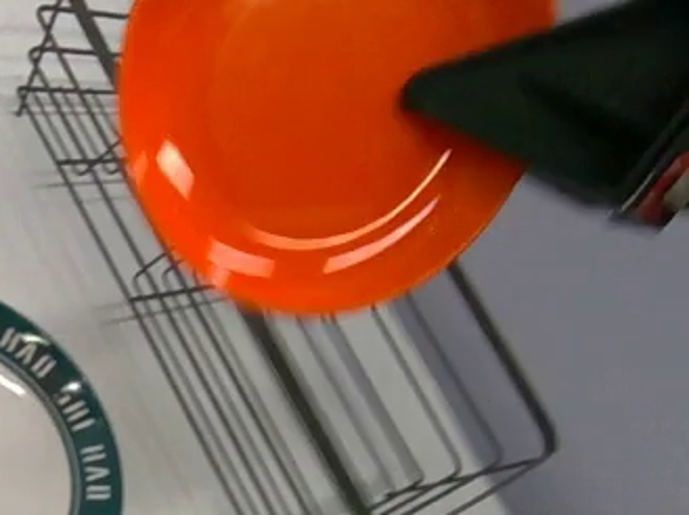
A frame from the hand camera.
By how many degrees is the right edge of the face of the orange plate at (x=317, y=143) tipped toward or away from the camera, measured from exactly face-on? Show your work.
Normal (right, down, forward): (0.15, 0.00, -0.99)
Result: away by 7 deg
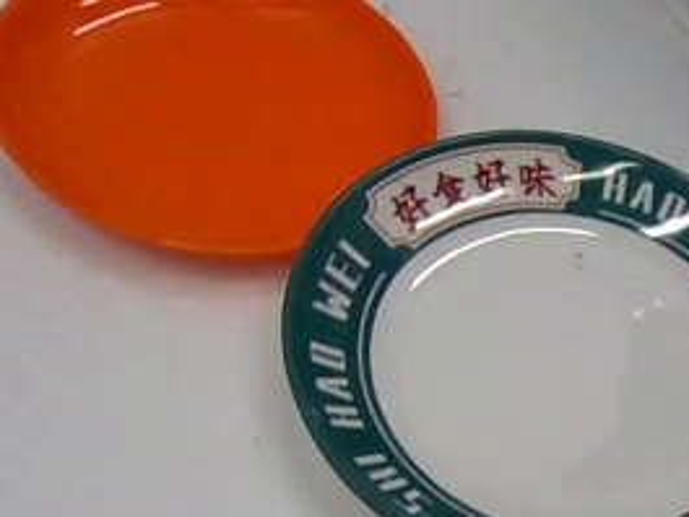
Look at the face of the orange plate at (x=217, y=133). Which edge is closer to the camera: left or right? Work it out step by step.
Normal (right, down, forward): (-0.08, -0.63, -0.77)
Result: right
